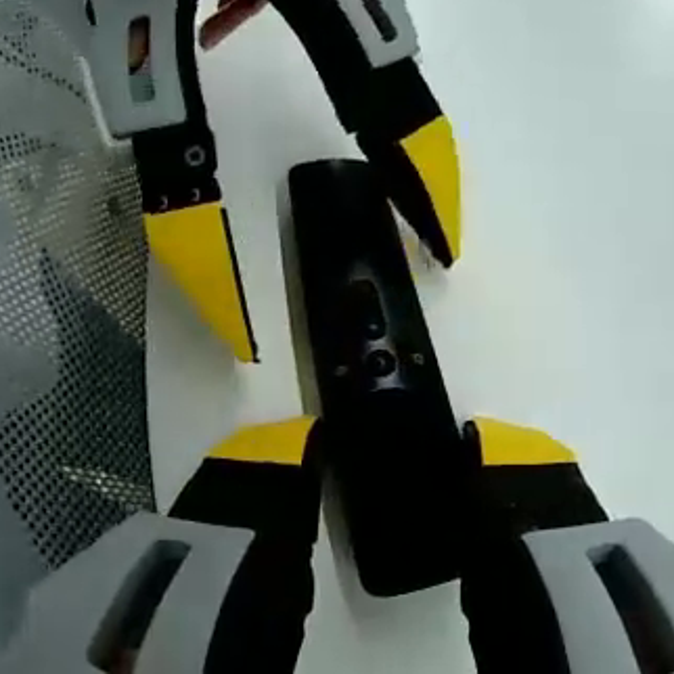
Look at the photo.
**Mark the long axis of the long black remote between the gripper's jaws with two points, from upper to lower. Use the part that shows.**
(334,158) and (426,589)

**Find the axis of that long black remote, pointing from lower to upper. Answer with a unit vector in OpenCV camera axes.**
(-0.14, -0.89, 0.43)

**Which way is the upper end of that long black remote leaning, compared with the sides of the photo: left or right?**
Left.

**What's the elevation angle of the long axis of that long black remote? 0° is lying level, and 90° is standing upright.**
4 degrees.

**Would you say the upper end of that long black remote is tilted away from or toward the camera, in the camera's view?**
Away from the camera.

